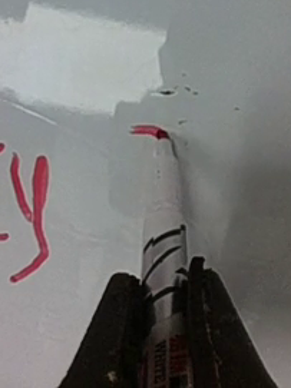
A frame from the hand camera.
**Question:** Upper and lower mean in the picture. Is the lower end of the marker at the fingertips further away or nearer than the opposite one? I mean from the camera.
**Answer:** nearer

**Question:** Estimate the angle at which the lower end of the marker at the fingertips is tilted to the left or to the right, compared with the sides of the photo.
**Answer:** 0°

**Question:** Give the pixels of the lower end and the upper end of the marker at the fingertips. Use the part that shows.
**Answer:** (x=166, y=387) and (x=166, y=126)

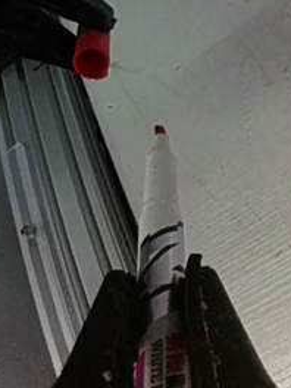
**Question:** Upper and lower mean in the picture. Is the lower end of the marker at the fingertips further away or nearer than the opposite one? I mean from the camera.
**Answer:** nearer

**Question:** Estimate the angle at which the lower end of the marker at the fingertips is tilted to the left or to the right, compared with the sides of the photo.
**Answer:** to the right by 1°

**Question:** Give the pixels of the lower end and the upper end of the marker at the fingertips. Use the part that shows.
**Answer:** (x=164, y=387) and (x=159, y=127)

